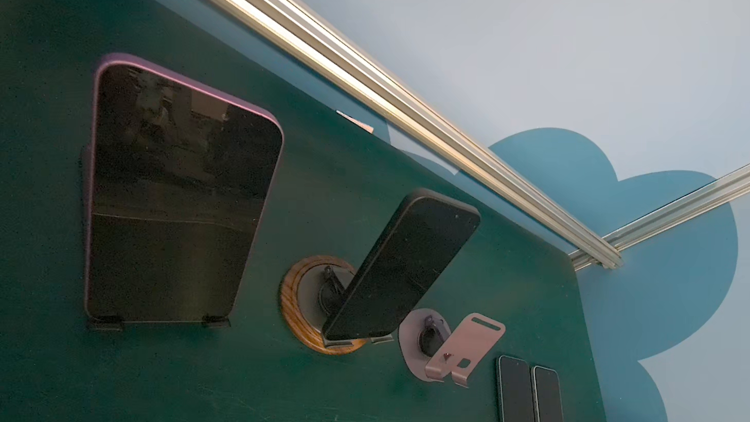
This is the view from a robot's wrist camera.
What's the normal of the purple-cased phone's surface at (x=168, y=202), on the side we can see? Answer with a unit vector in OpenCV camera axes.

[0.32, 0.56, -0.76]

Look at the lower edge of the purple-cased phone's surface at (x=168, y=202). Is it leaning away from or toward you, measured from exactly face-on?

Away

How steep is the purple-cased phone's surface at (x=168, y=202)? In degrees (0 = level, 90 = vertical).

64 deg

